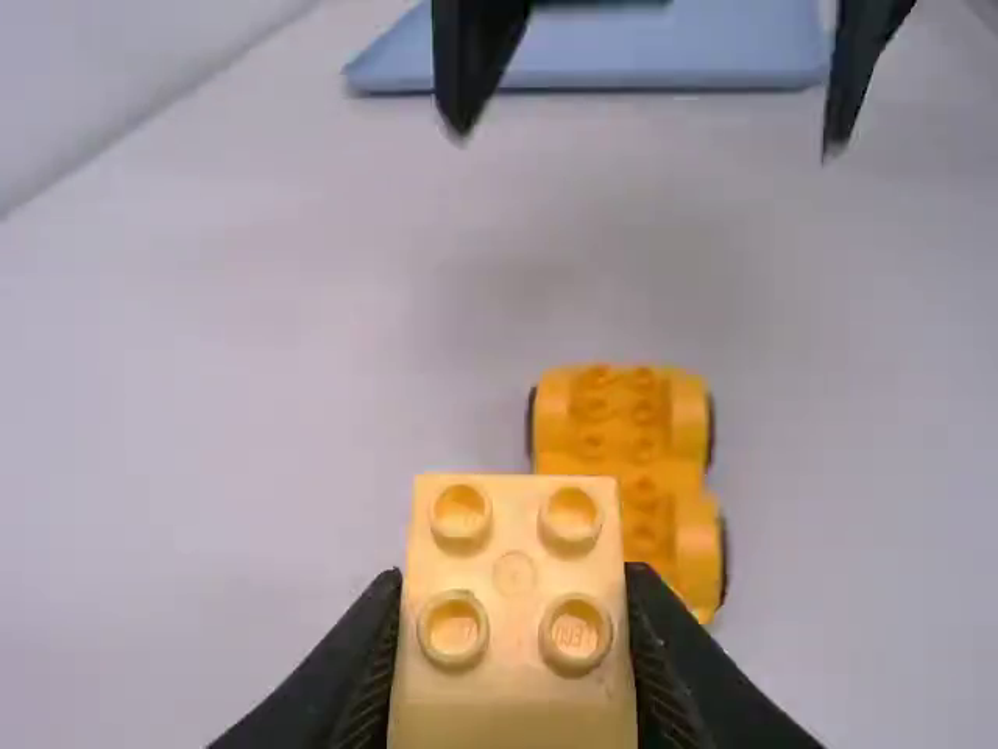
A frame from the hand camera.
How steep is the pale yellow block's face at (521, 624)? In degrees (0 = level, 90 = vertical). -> 13 deg
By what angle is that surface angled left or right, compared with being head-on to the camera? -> 2 deg right
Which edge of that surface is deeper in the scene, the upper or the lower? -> The upper edge
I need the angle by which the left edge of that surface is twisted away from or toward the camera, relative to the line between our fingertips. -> 1 deg toward the camera
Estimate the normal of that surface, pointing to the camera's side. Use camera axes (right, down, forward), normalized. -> (0.00, -0.55, -0.84)
